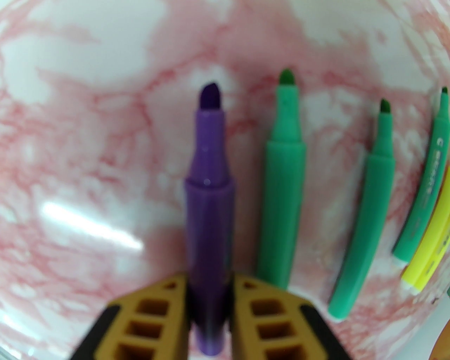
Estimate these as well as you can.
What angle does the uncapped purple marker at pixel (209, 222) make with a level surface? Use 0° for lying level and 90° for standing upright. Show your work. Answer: Ends: lower (208, 355); upper (210, 83)
Axis, upper to lower (right, down, forward): (-0.03, 0.95, 0.31)
Up: (0.13, 0.25, -0.96)
Result: 3°
